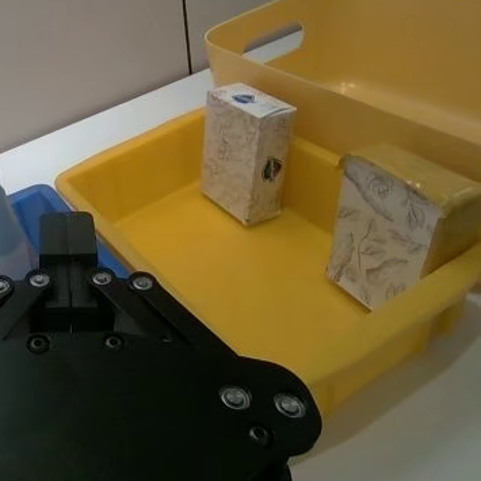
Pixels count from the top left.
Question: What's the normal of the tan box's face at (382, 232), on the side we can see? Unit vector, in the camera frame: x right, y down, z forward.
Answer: x=-0.85, y=0.29, z=-0.44

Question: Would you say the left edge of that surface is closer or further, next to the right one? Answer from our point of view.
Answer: further

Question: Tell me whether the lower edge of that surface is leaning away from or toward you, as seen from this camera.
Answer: away

